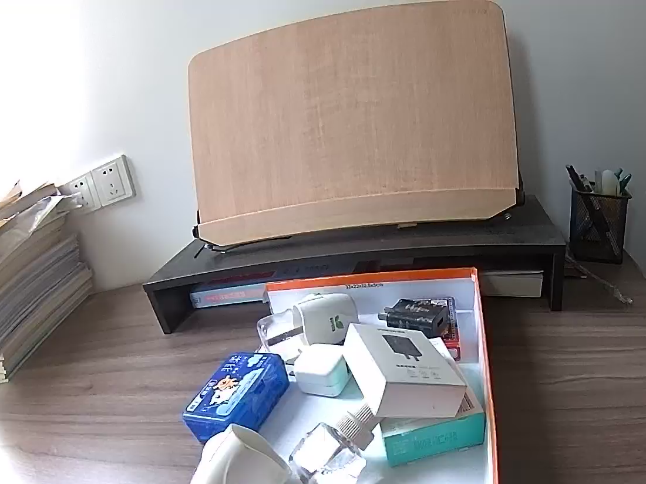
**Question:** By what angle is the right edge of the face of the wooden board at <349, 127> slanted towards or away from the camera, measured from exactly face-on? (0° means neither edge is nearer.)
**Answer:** towards by 15 degrees

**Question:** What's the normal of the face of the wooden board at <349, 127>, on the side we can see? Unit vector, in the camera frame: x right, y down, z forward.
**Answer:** (-0.30, 0.10, -0.95)

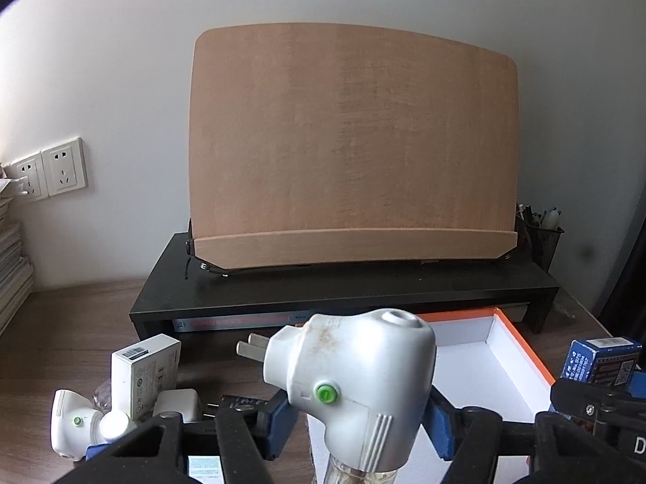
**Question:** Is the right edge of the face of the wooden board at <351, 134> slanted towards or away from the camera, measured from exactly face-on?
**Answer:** away

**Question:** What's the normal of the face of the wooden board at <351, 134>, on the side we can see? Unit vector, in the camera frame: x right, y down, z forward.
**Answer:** (0.10, 0.16, -0.98)

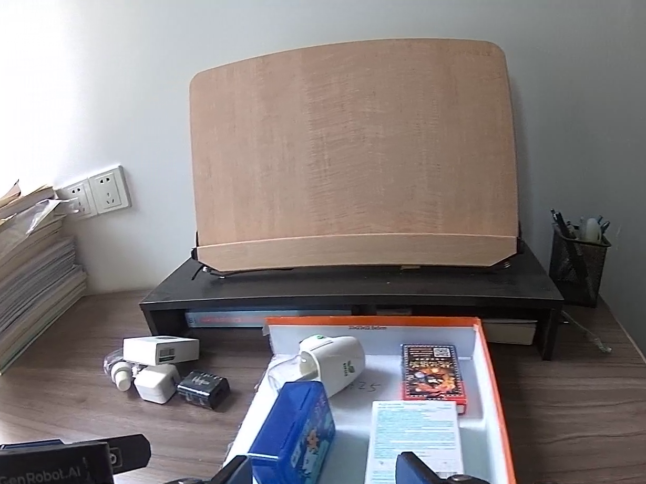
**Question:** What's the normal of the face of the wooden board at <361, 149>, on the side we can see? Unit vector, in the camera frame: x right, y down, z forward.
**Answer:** (-0.23, 0.08, -0.97)

